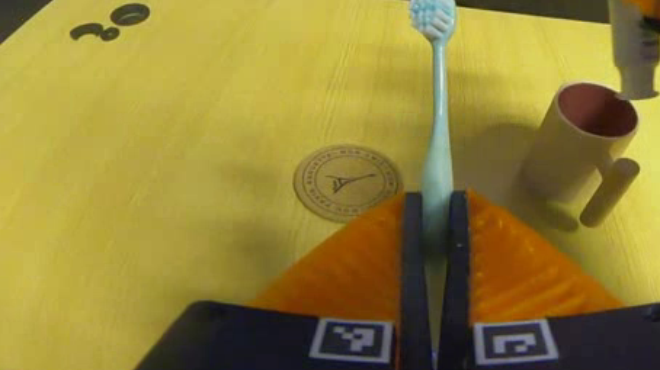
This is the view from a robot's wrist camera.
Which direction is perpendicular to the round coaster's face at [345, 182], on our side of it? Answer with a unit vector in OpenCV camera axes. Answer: x=0.03, y=-0.57, z=-0.82
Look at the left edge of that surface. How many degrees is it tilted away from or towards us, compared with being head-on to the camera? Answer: 4 degrees towards.
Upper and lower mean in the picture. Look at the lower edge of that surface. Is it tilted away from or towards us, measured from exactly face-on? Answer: Towards.
